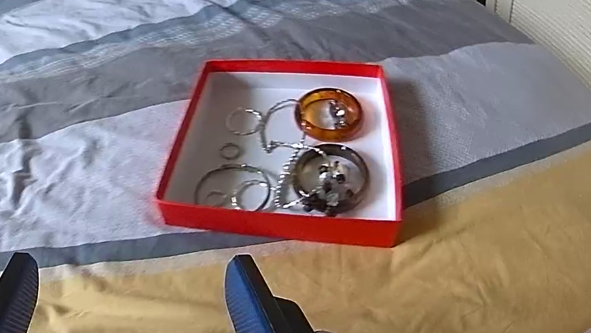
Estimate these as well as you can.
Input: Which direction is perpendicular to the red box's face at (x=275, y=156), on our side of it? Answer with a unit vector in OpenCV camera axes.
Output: [0.00, -0.67, -0.74]
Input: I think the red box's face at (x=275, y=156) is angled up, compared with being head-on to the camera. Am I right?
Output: yep
